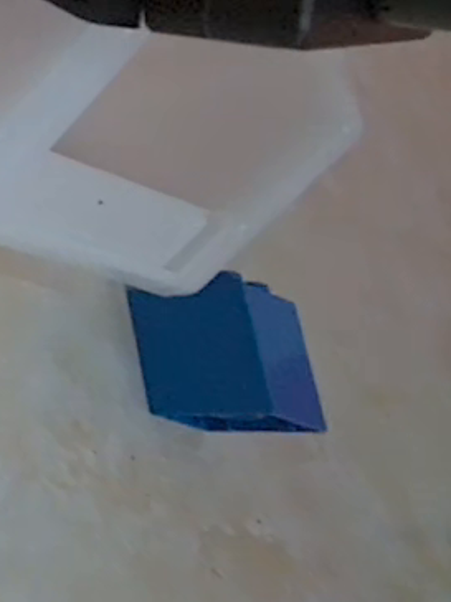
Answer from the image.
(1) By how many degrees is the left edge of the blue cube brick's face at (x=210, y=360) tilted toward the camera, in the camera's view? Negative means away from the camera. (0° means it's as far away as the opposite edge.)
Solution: -24
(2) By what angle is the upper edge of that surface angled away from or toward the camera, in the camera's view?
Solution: away from the camera by 6 degrees
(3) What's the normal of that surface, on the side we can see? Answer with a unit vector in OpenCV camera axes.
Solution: x=-0.41, y=-0.12, z=-0.91
